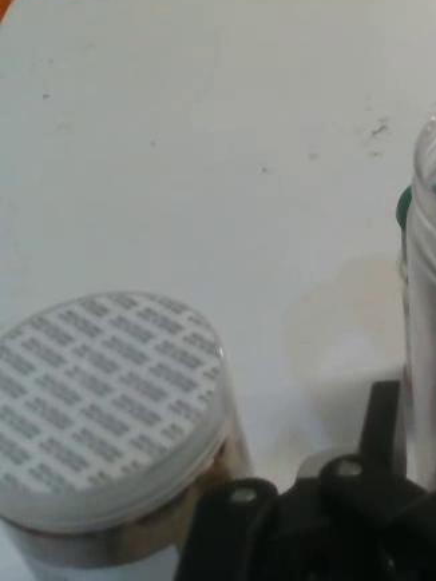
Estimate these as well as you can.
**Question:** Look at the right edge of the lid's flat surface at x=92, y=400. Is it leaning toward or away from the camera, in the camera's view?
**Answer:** toward the camera

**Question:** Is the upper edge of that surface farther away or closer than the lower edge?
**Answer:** farther away

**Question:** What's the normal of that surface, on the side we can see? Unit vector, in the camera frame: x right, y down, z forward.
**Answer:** [-0.17, -0.72, -0.68]

